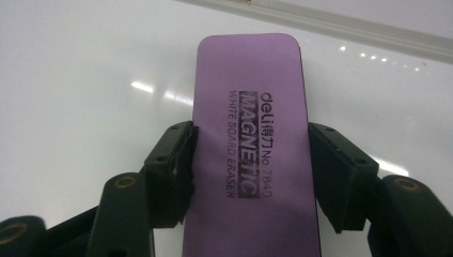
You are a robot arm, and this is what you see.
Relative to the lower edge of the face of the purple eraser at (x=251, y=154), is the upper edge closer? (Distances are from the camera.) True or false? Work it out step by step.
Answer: Normal (right, down, forward): x=-0.07, y=-0.30, z=-0.95
Result: False.
